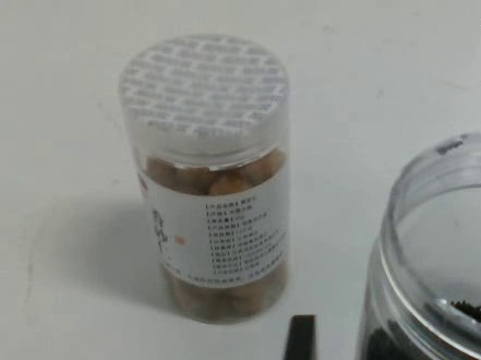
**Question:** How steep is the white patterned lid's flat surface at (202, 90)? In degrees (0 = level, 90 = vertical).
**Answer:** 1 degree

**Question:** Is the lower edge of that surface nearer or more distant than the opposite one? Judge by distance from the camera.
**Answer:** Nearer

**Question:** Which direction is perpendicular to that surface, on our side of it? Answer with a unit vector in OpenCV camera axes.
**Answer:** x=-0.04, y=-0.71, z=-0.71

